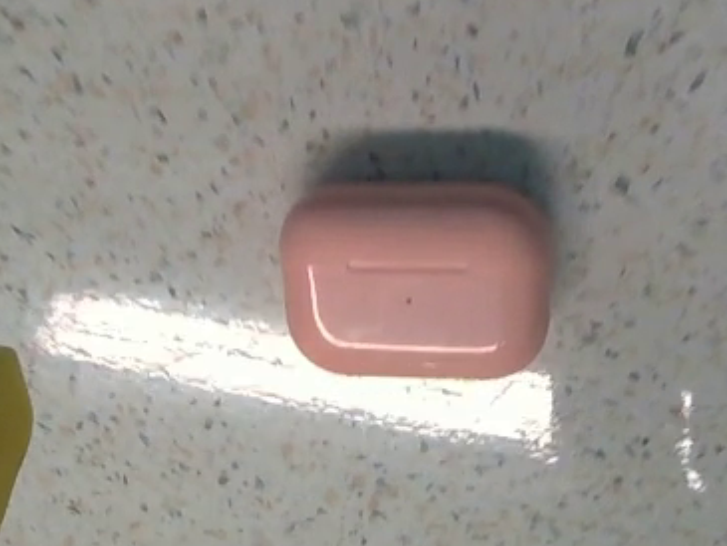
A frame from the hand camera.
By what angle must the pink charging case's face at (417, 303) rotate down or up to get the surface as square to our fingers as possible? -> turn it 13° down
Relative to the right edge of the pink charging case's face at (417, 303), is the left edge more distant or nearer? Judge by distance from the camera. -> more distant
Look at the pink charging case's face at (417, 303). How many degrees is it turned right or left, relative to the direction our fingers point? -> 10° left
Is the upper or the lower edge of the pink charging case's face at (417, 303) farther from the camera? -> lower
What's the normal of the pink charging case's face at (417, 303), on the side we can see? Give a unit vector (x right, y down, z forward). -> (-0.19, 0.44, -0.88)
